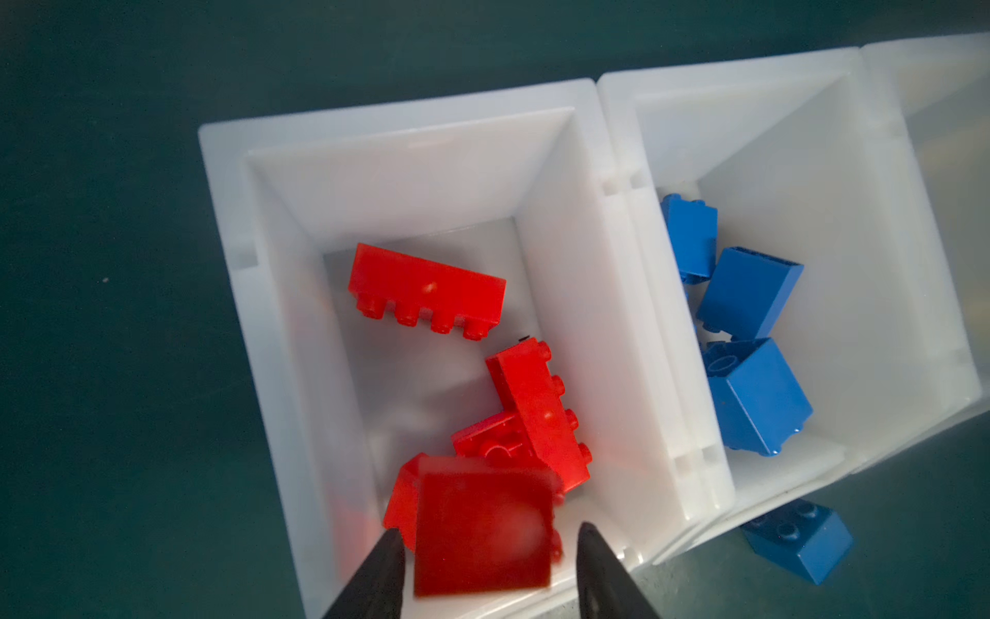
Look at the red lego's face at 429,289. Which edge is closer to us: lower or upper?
The lower edge.
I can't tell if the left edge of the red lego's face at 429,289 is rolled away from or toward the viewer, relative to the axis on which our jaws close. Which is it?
Toward the viewer.
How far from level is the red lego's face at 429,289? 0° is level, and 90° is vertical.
2 degrees.
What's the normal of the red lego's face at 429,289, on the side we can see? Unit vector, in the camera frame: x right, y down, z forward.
x=0.21, y=-0.11, z=-0.97
